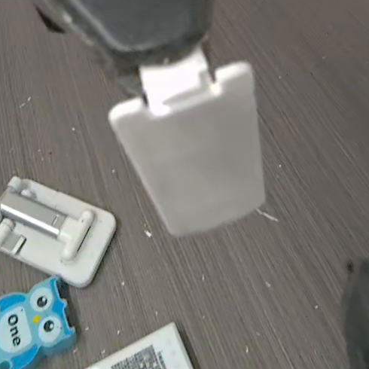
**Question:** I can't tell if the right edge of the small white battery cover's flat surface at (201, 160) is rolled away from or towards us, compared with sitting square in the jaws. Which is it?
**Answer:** Away from us

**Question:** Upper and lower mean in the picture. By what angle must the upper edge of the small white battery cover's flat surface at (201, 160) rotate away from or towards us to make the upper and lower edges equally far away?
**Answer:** Turn it 56° away from us

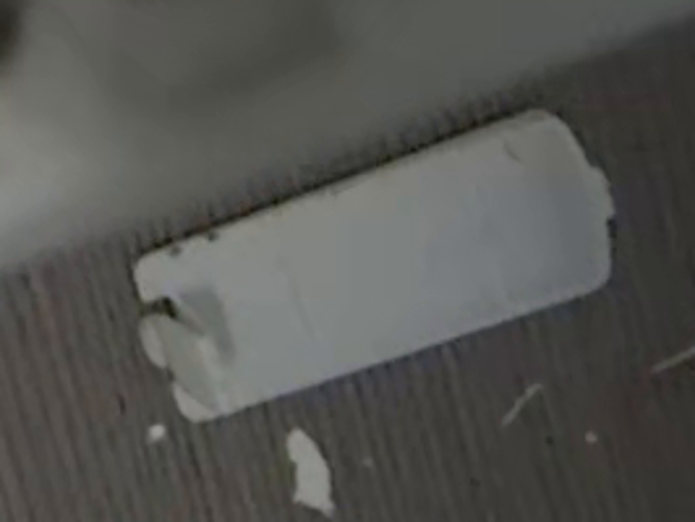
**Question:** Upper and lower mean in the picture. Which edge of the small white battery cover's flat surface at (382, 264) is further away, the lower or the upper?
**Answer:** The lower edge

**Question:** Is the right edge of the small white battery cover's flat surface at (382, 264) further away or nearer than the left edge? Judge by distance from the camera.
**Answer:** Further away

